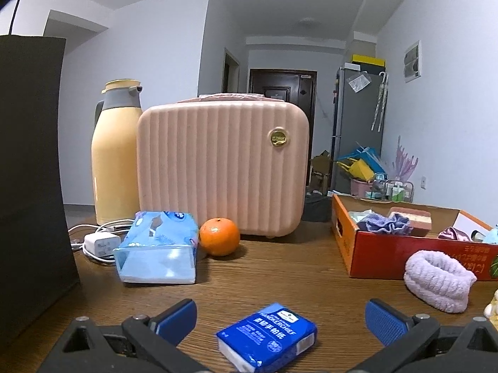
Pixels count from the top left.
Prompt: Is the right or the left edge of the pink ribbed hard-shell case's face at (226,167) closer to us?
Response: Right

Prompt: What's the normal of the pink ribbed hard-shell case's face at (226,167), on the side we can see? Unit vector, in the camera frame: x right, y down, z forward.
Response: (-0.15, 0.19, -0.97)

